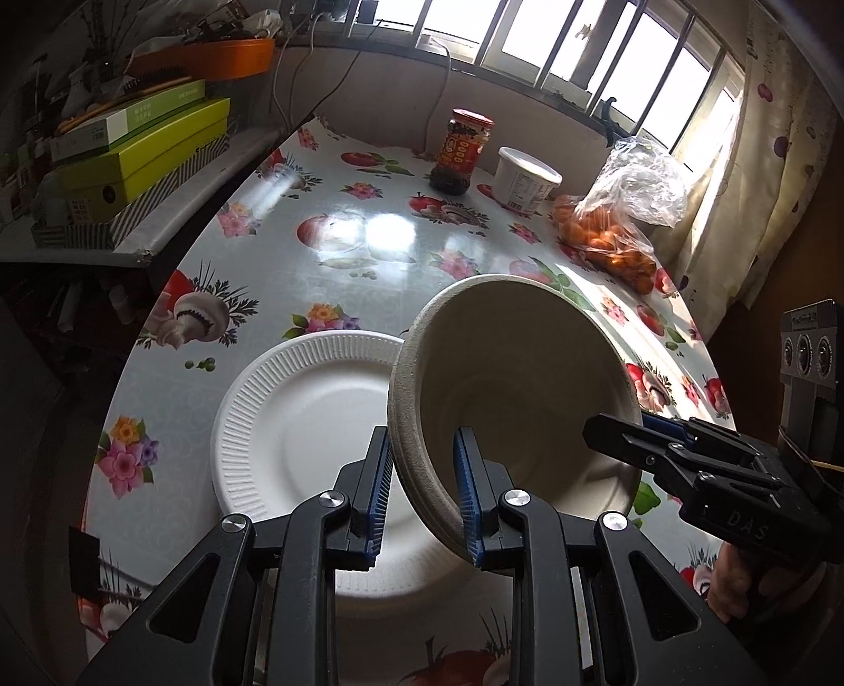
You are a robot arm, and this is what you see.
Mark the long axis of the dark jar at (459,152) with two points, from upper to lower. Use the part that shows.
(473,112) and (445,193)
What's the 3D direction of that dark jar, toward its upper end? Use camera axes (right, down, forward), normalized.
(0.24, -0.62, -0.75)
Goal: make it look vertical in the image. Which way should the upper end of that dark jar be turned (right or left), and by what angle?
turn it left by 19 degrees
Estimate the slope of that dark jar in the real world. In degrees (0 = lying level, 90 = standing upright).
88 degrees
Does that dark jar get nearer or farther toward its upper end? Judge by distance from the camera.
nearer
